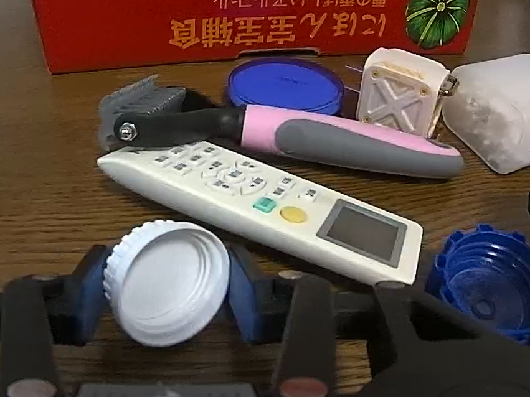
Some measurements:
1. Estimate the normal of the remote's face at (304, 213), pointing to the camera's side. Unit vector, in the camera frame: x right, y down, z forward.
[0.23, -0.83, -0.50]
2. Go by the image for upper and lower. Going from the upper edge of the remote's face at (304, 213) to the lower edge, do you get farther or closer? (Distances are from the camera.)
closer
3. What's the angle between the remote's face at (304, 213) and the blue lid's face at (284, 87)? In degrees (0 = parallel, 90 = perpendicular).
15 degrees
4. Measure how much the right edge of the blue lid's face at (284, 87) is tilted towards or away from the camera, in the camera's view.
away by 5 degrees
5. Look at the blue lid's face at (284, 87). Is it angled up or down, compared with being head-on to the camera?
up
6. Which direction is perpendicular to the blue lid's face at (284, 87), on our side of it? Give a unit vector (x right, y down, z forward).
[0.04, -0.75, -0.66]
